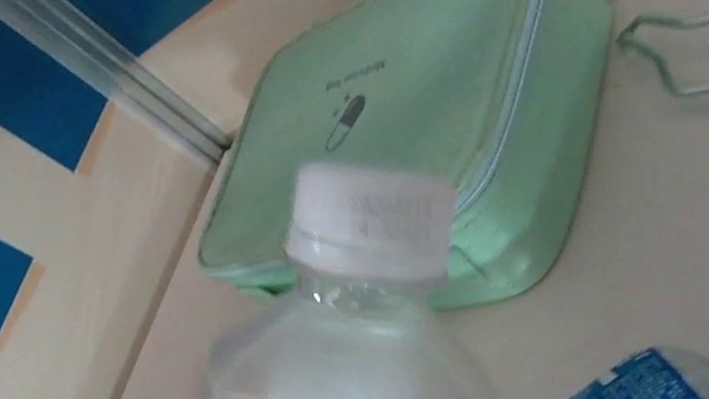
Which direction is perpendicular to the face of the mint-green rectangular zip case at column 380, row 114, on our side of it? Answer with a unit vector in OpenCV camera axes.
(-0.65, -0.54, -0.54)
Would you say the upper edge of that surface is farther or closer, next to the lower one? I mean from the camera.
farther
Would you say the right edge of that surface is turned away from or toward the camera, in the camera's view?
toward
